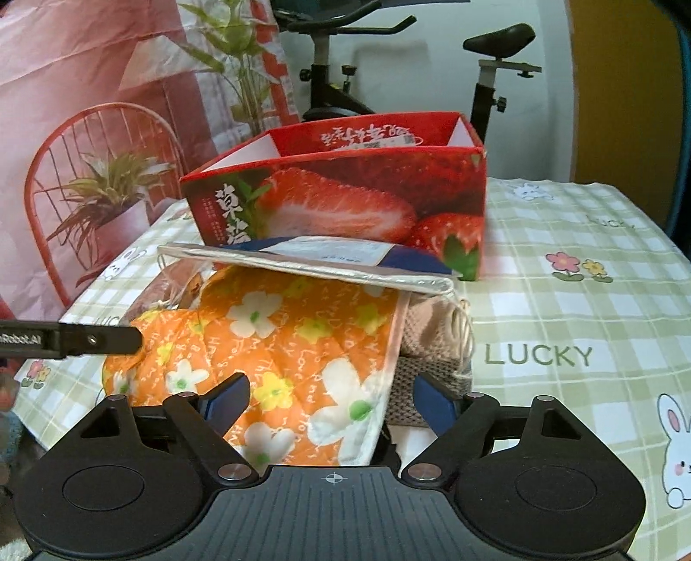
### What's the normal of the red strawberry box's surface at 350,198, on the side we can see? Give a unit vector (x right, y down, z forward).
[-0.26, 0.61, -0.75]

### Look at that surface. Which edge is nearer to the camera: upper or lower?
The upper edge.

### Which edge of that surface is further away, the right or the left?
The left edge.

